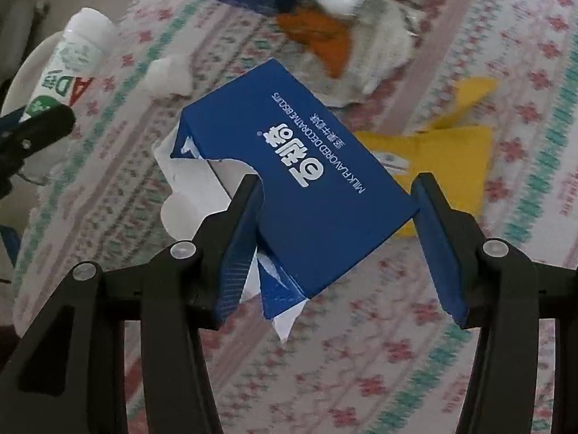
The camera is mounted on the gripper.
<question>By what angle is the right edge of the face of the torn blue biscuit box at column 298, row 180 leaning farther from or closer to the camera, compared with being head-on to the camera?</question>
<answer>closer by 5 degrees</answer>
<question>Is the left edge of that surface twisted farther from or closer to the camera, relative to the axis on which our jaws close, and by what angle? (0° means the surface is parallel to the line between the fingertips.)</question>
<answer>closer by 1 degree</answer>
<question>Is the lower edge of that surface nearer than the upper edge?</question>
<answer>yes</answer>
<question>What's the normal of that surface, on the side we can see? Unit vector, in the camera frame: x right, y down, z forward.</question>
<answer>[-0.11, -0.28, -0.95]</answer>
